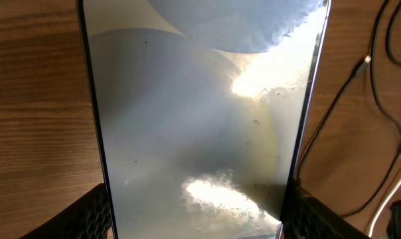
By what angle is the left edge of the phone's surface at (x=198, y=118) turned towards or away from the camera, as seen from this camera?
towards by 3°

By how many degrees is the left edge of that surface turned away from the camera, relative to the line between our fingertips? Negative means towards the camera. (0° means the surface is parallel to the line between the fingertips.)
-1

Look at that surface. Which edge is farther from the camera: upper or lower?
lower

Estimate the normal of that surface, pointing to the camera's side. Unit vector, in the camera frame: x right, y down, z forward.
x=0.06, y=0.35, z=-0.94

